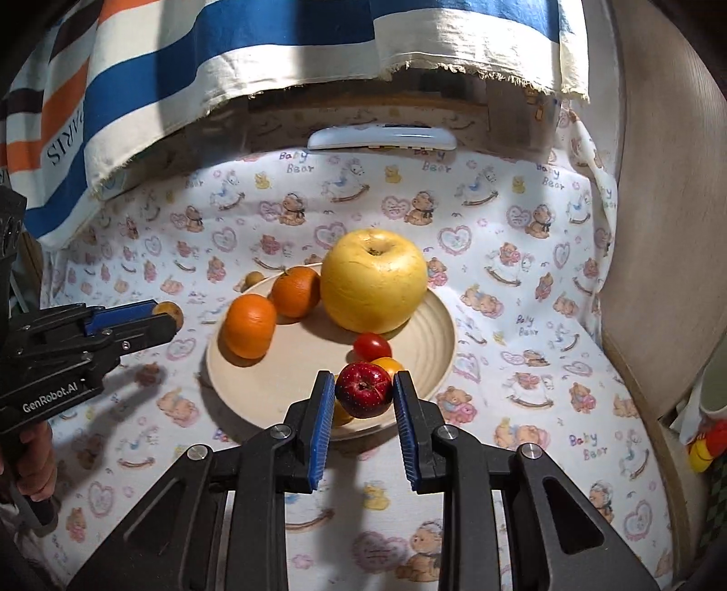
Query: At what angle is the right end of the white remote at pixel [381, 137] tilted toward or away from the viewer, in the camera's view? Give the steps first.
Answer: Ends: right [457, 142]; left [306, 140]
Axis, left to right (right, down, forward): (0.98, 0.10, -0.19)
Result: Toward by 10 deg
